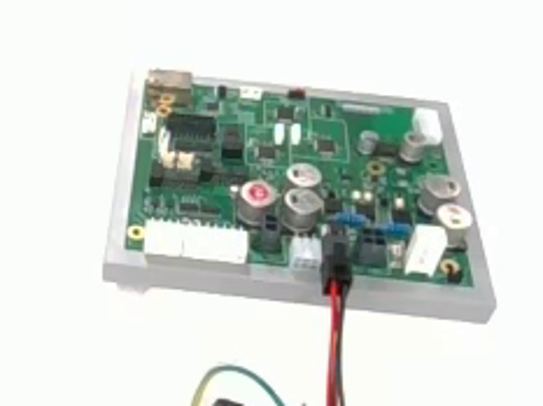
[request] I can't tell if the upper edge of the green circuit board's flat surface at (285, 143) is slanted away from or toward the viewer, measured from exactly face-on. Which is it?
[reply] away from the viewer
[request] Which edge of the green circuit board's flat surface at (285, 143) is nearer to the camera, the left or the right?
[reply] the left edge
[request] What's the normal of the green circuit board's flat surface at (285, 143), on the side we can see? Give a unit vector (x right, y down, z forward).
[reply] x=0.17, y=-0.73, z=-0.67
